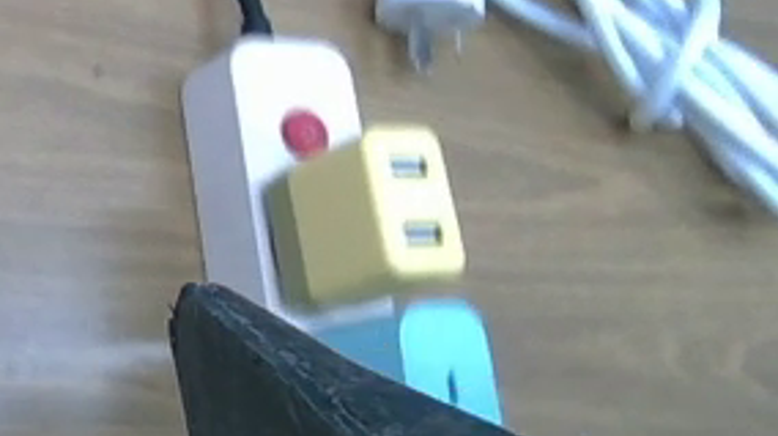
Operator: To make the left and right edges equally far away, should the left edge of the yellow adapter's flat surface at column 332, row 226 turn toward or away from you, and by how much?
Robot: Turn it 50 degrees toward me
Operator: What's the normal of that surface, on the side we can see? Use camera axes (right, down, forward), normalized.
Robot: x=-0.74, y=0.01, z=-0.68
